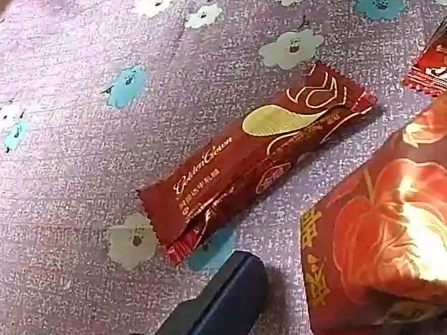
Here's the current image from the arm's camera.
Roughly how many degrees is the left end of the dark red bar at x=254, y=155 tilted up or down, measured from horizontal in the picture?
38° down
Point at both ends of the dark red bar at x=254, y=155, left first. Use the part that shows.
x=153, y=239 and x=360, y=75
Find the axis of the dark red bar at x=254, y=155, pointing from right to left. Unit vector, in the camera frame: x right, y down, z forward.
x=-0.79, y=0.61, z=0.04
